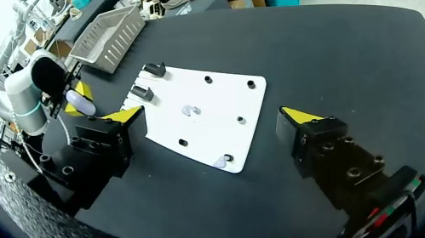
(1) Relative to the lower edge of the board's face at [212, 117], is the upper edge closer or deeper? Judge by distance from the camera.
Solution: deeper
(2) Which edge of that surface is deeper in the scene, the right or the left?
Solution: left
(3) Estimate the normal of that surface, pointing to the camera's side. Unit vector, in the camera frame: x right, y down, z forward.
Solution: (-0.39, -0.30, -0.87)
